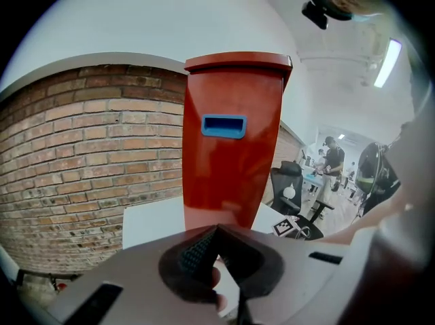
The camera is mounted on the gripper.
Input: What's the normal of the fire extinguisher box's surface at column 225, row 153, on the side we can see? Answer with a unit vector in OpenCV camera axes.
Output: [-0.39, 0.17, -0.90]
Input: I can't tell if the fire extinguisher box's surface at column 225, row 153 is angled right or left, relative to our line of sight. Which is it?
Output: Left.
